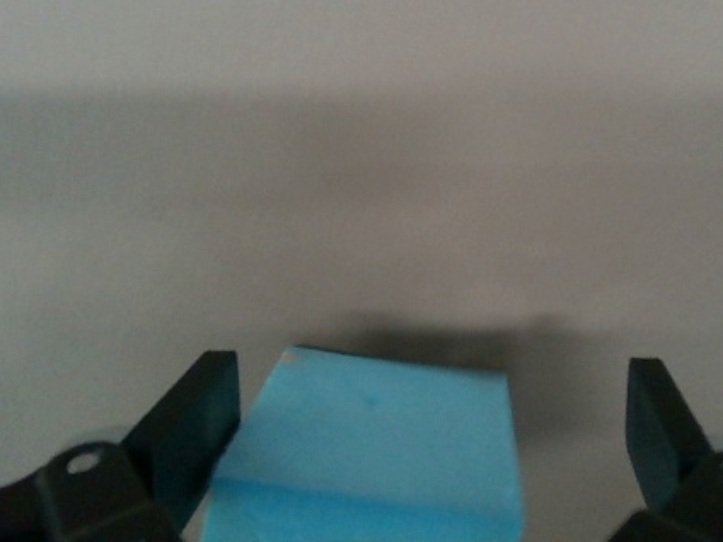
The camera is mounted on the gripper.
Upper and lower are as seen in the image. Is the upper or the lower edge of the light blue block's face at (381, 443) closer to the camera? Lower
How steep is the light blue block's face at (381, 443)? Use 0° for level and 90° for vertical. 84°
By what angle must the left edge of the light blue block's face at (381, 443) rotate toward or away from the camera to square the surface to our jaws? Turn it 9° away from the camera
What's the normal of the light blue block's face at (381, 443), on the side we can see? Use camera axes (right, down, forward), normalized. [0.10, -0.93, -0.37]
